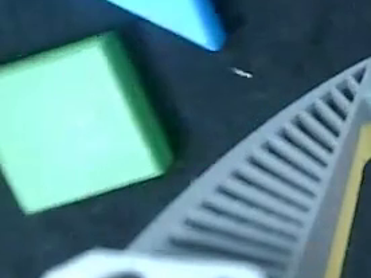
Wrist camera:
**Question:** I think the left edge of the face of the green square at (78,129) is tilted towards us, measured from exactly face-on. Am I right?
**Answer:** no

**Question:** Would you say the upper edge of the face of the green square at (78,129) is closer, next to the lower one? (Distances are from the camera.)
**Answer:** yes

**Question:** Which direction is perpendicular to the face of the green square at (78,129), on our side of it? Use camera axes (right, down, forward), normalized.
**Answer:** (-0.36, 0.43, -0.83)

